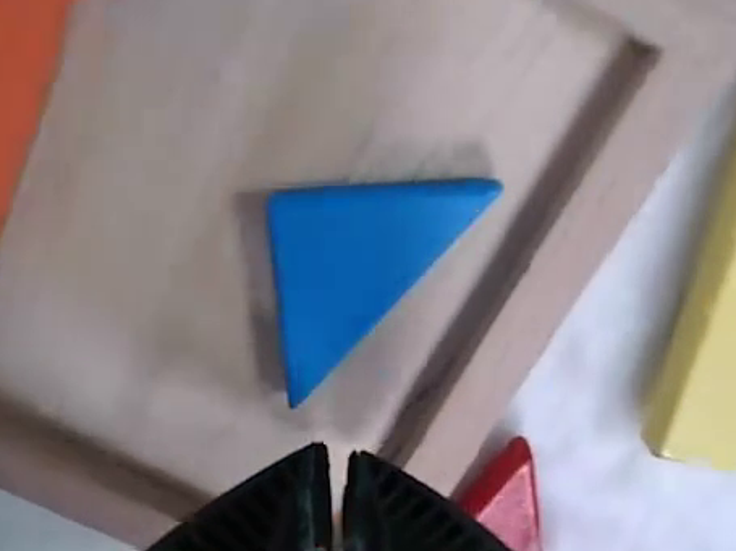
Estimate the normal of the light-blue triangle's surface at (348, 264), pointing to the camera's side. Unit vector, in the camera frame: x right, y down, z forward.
x=-0.02, y=0.28, z=-0.96
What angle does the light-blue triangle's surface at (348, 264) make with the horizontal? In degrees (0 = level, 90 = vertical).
1°.
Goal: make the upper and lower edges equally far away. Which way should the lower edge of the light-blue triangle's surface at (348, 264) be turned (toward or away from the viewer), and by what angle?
Turn it 16° toward the viewer.
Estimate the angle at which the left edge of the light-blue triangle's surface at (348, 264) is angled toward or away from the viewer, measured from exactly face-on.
2° away.
